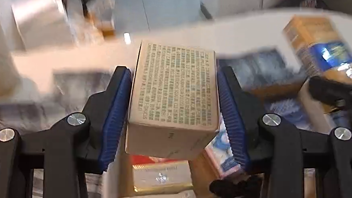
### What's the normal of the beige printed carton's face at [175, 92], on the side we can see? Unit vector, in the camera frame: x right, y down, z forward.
x=0.16, y=-0.48, z=-0.86

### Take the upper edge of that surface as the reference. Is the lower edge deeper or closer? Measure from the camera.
Closer

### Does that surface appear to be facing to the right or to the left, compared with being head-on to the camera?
Right

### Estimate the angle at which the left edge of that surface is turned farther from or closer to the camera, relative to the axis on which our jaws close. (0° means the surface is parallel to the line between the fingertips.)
Closer by 8 degrees

